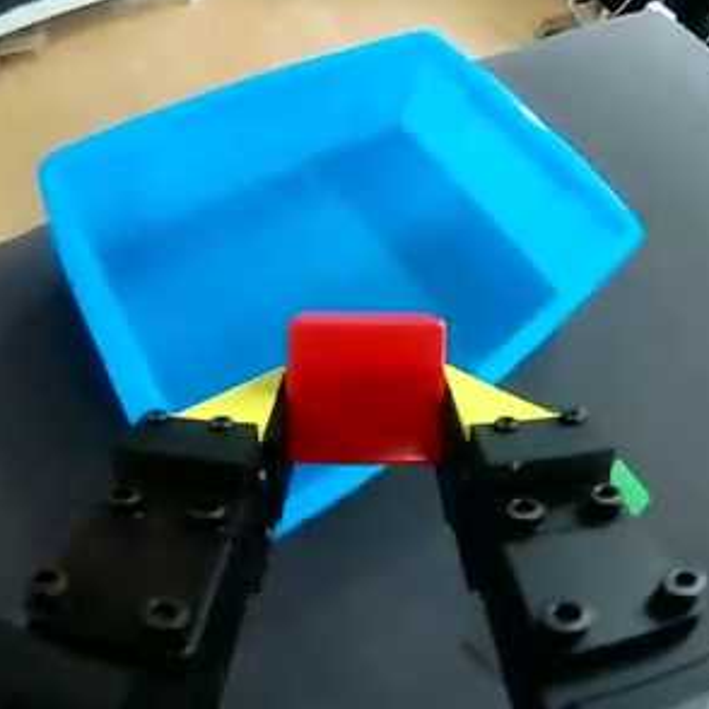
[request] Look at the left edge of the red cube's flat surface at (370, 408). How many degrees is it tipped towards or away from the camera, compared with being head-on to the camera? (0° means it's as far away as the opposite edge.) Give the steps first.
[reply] Normal (right, down, forward): (-0.06, 0.17, -0.98)
Result: 2 deg away.
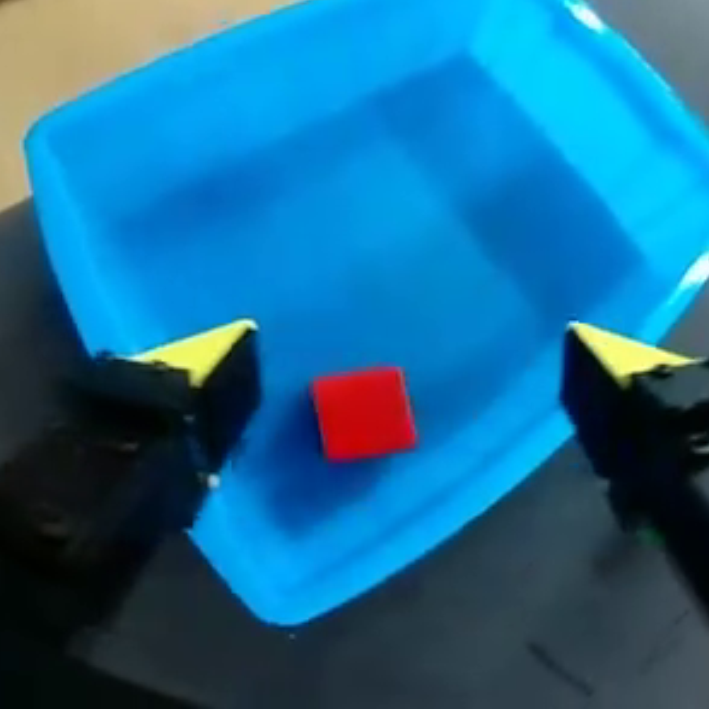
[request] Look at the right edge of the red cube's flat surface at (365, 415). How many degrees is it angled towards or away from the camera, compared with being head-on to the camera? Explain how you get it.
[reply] Normal (right, down, forward): (0.06, -0.11, -0.99)
Result: 5 deg away.
